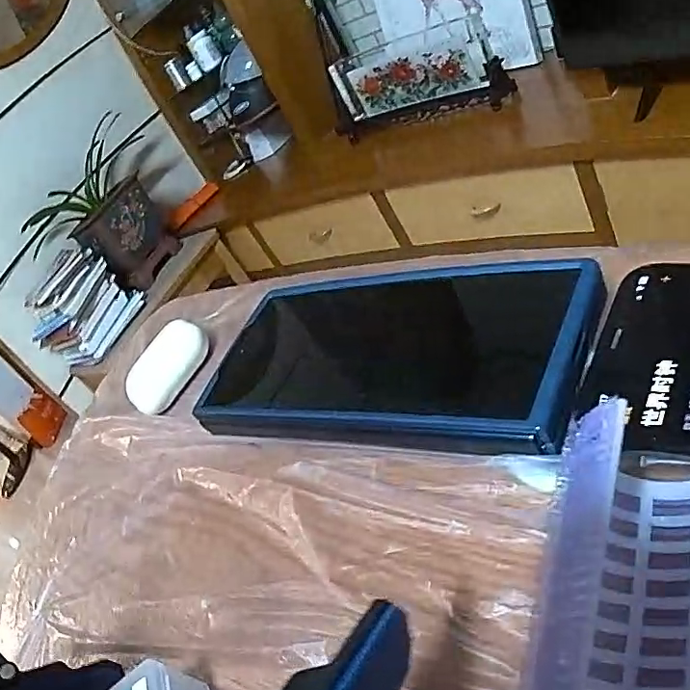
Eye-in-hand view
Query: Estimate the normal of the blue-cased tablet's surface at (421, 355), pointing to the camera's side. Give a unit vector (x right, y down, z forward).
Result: [-0.53, -0.64, -0.55]
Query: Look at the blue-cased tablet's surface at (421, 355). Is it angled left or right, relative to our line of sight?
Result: Left
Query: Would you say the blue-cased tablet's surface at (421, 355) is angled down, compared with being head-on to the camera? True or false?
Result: False
